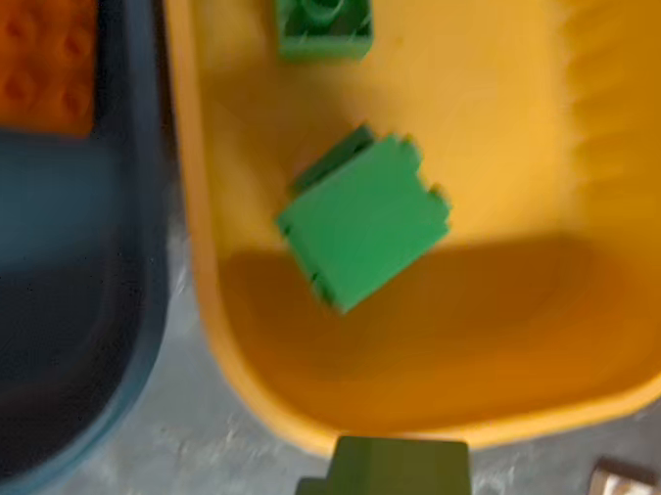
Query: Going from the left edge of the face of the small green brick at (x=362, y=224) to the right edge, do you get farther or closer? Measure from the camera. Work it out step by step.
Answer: Normal (right, down, forward): [0.18, -0.02, -0.98]
Result: farther
